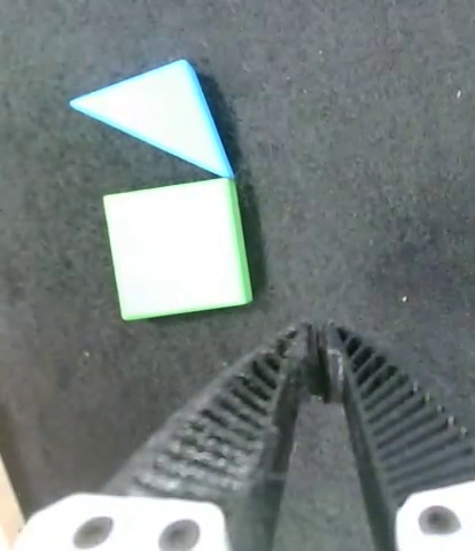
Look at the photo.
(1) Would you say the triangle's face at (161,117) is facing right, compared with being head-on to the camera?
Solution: No
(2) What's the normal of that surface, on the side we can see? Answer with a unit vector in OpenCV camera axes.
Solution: [-0.22, 0.08, -0.97]
